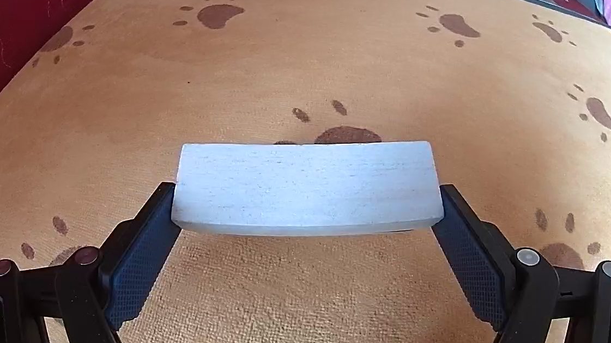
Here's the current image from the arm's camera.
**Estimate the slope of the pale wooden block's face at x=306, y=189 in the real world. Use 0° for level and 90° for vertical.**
12°.

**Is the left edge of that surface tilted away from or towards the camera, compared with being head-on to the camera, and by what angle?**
0°.

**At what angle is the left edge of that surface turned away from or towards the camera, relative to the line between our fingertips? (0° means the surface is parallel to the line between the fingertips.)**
Away by 1°.

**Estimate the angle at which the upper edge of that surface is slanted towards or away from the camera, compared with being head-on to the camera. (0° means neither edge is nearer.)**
Away by 20°.

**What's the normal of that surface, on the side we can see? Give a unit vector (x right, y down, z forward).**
x=0.00, y=-0.39, z=-0.92

